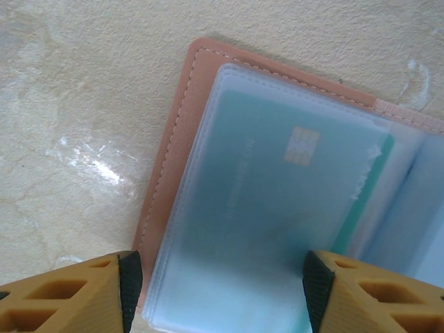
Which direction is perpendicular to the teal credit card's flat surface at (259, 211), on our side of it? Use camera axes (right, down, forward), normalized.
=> (-0.08, 0.21, -0.97)
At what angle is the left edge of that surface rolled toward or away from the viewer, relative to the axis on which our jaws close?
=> 4 degrees away
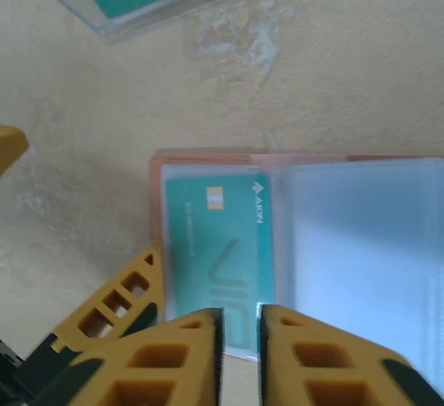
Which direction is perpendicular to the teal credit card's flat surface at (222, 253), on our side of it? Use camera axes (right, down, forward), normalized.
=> (-0.48, 0.13, -0.87)
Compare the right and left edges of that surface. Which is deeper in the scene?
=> left
